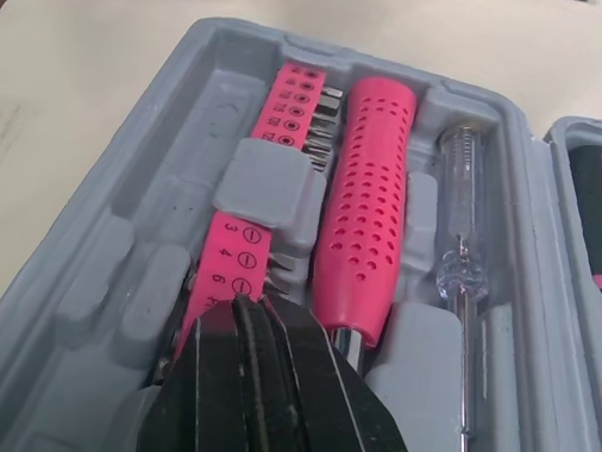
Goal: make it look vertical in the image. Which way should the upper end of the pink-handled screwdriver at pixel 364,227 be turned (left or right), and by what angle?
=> Turn it 9 degrees left.
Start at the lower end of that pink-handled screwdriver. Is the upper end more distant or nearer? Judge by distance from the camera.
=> More distant.
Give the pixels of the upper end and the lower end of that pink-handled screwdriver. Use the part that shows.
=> 388,78 and 342,368
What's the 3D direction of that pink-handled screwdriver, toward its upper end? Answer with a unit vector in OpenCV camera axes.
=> [0.19, -0.76, 0.63]
